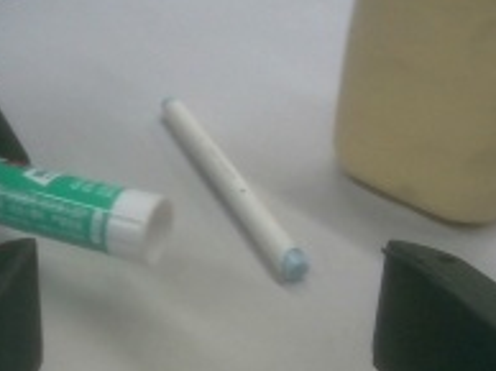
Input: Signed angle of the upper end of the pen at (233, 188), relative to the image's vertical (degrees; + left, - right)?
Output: 37
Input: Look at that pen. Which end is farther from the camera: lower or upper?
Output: upper
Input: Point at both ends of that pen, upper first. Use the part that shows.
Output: (165, 100) and (300, 277)
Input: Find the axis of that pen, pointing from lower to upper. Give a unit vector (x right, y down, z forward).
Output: (-0.45, -0.56, 0.70)
